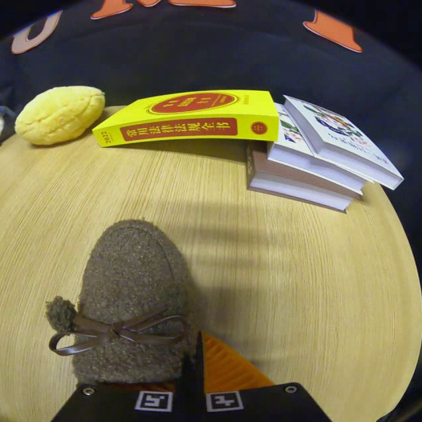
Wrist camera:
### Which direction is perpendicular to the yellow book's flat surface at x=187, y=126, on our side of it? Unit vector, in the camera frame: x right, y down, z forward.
x=-0.21, y=0.63, z=-0.74

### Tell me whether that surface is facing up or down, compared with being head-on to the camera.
down

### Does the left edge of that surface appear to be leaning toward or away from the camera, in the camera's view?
away

